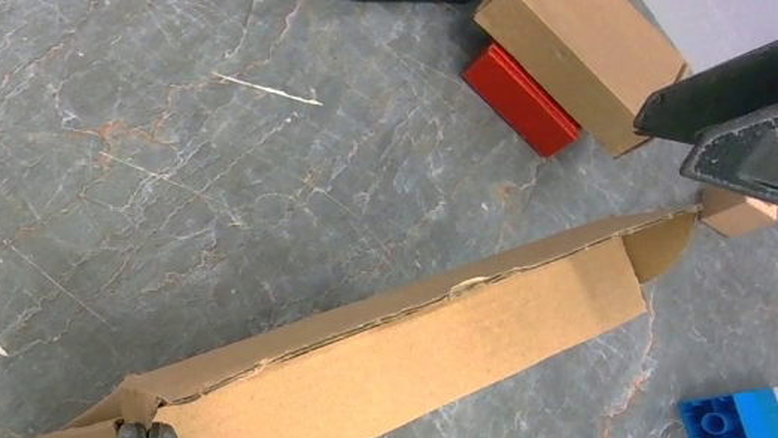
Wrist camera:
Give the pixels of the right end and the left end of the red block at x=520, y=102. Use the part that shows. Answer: x=565, y=147 and x=476, y=58
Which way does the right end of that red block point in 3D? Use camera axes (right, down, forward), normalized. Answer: x=0.70, y=0.69, z=0.18
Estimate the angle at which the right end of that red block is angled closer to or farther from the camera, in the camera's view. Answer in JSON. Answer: {"direction": "farther", "degrees": 11}
